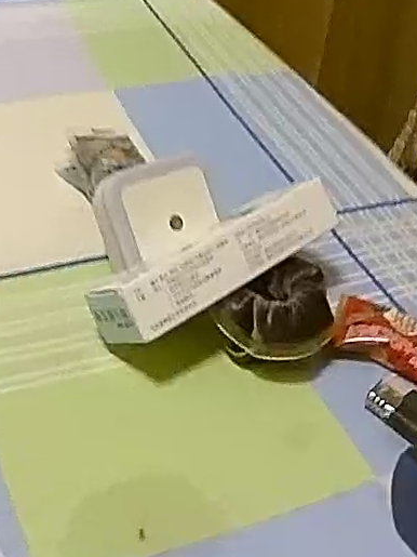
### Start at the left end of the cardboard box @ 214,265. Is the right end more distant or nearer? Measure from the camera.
More distant.

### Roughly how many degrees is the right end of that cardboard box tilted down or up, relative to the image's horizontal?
32 degrees up.

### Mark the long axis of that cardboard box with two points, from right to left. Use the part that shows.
327,193 and 101,335

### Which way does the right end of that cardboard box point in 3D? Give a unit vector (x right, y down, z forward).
[0.73, -0.46, 0.50]

